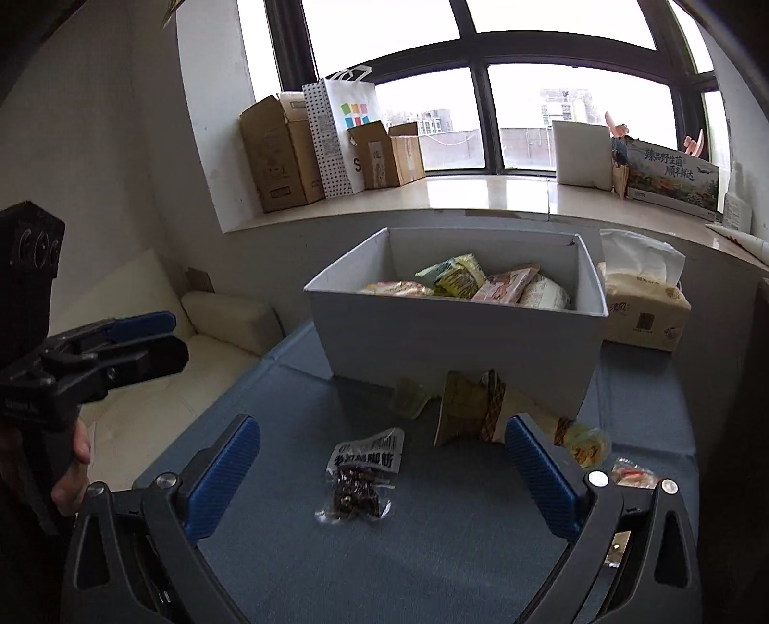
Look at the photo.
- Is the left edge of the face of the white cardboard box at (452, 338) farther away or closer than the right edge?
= Farther away.
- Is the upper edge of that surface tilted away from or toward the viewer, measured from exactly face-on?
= Toward.
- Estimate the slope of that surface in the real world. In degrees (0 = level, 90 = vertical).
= 90°.
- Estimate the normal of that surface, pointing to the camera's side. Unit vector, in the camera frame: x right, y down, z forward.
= (-0.43, 0.52, -0.73)
